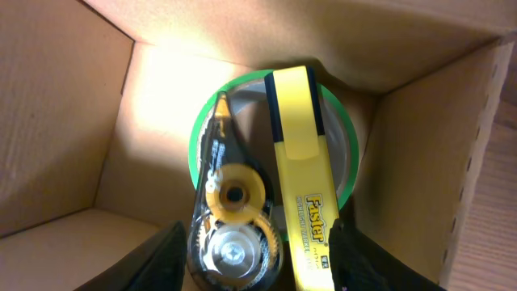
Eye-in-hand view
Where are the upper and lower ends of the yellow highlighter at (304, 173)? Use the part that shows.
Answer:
(292, 67) and (316, 290)
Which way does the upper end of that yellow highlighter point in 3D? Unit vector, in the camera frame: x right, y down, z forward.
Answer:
(-0.11, -0.99, -0.01)
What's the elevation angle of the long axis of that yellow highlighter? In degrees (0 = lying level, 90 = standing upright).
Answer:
1 deg
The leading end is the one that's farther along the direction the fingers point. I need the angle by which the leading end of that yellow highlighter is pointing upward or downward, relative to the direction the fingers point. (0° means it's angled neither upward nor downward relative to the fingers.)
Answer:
up by 66 deg
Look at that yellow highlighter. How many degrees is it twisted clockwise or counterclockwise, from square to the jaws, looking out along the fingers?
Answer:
CCW by 7 deg
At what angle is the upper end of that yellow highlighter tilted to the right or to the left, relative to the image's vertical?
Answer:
left by 6 deg
